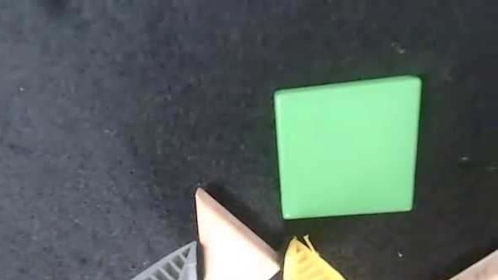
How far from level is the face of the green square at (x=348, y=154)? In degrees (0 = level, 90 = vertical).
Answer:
3 deg
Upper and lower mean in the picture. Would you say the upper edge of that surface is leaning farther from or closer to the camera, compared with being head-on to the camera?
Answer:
Closer
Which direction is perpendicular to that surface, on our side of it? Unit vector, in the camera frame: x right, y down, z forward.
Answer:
(-0.04, 0.28, -0.96)
